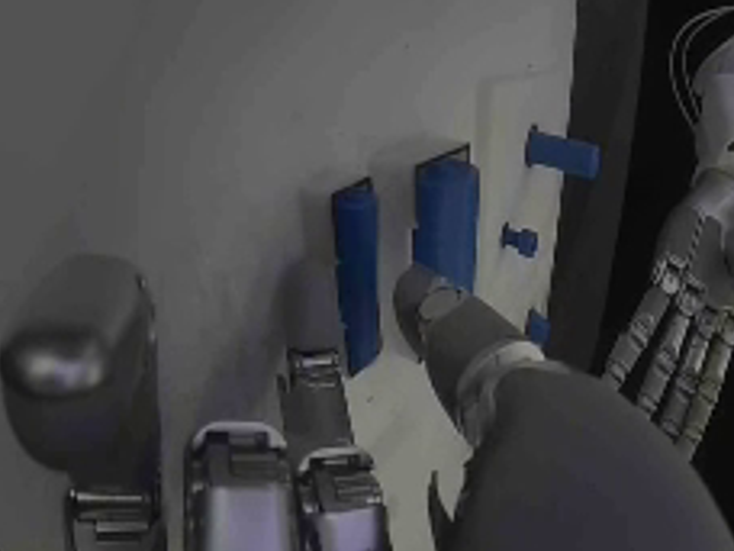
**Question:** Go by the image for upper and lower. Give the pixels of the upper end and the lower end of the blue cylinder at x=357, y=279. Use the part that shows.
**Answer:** x=351, y=183 and x=364, y=374

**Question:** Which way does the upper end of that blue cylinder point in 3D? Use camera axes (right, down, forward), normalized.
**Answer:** x=-0.07, y=-0.93, z=-0.37

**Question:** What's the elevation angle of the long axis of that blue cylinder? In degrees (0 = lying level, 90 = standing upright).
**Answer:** 1°.

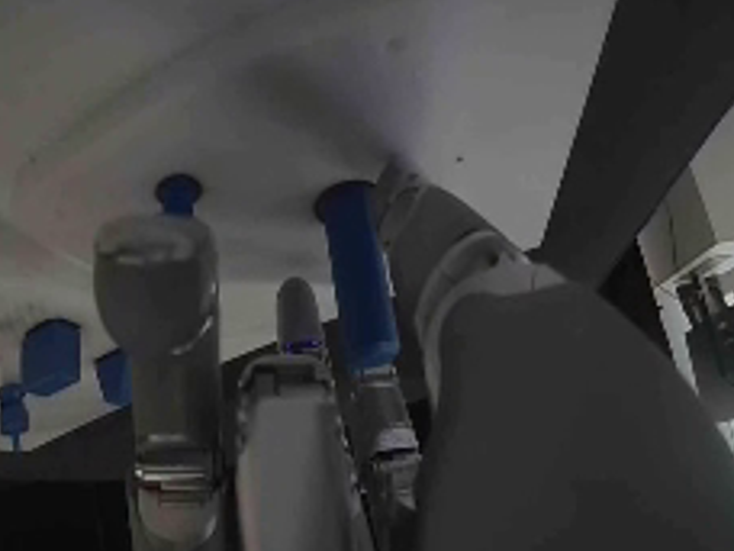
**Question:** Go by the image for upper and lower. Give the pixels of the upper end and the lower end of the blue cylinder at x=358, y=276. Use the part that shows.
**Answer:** x=341, y=184 and x=377, y=366

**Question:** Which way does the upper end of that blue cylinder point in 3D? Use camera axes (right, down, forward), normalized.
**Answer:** x=-0.23, y=-0.90, z=0.37

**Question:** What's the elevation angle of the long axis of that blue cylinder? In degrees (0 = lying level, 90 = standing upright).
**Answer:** 87°.

